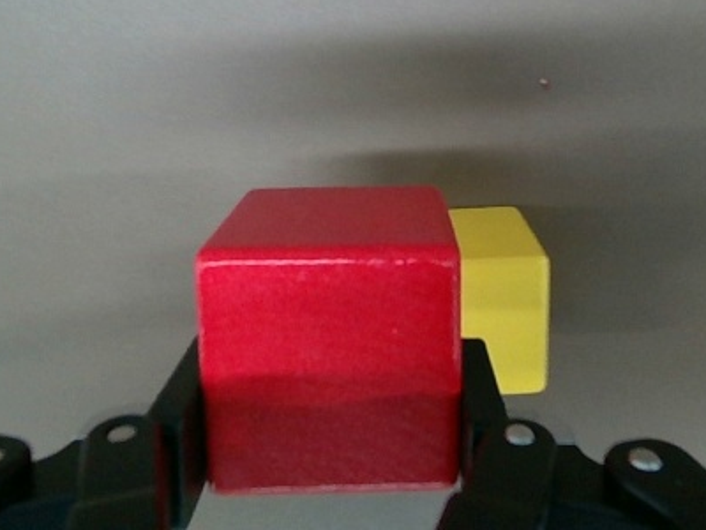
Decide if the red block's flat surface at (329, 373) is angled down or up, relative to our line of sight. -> down
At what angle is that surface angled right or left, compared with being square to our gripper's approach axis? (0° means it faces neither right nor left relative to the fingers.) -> 1 deg left
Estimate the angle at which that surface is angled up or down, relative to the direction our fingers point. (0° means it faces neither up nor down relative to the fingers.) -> 2 deg down
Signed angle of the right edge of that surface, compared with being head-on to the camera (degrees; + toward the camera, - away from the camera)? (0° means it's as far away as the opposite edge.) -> 6
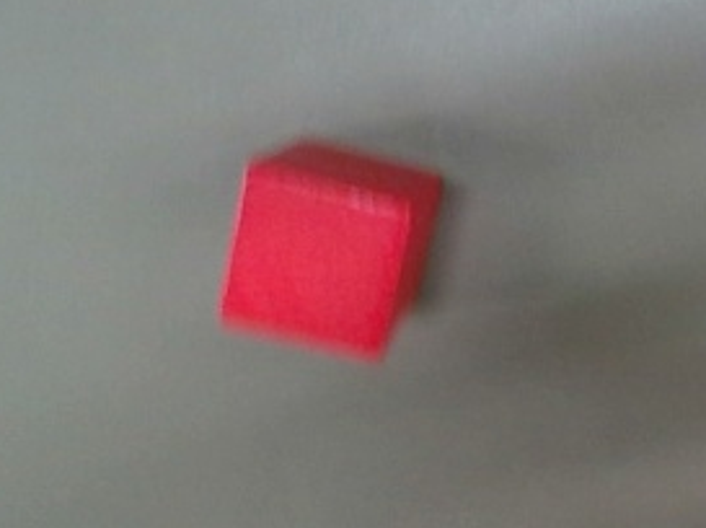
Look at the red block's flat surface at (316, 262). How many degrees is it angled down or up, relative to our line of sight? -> 18 deg down
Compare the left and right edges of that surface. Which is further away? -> left
